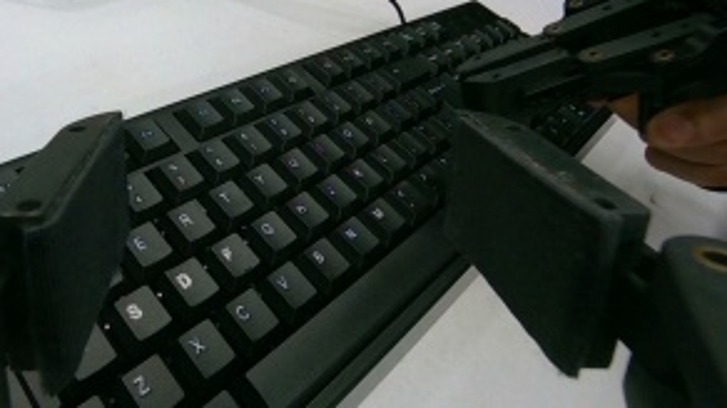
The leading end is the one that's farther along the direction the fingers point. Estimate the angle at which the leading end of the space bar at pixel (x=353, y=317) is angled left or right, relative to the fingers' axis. right by 47 degrees
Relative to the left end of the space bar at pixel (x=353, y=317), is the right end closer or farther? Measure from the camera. farther
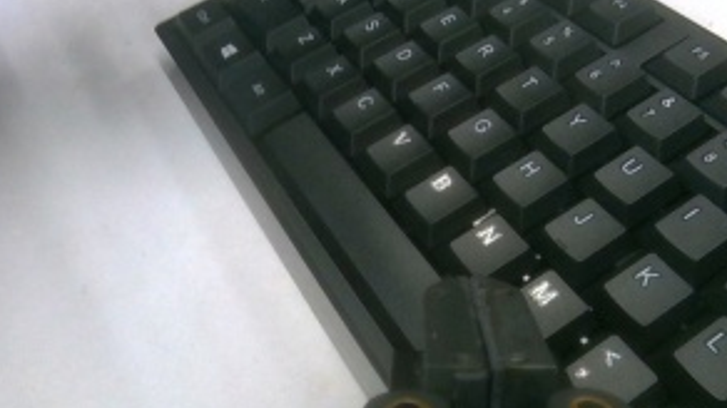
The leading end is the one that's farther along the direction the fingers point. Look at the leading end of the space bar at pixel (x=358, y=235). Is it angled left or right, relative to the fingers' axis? left
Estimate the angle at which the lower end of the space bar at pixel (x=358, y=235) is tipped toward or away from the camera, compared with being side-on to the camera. toward by 39 degrees
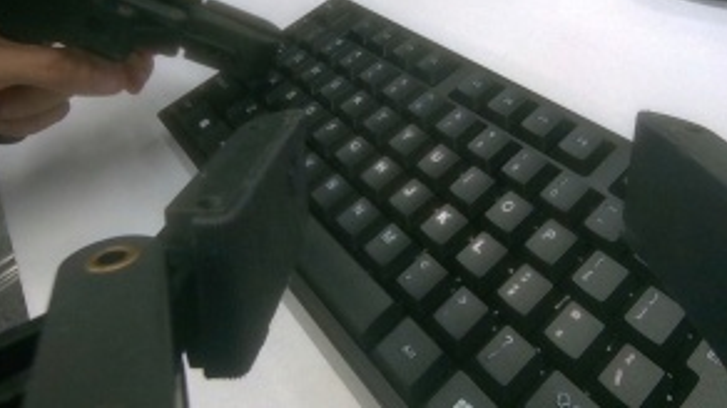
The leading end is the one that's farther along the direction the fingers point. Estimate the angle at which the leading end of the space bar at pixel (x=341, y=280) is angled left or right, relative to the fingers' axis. left by 37 degrees
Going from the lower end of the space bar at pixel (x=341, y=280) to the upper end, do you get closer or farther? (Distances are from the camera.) farther
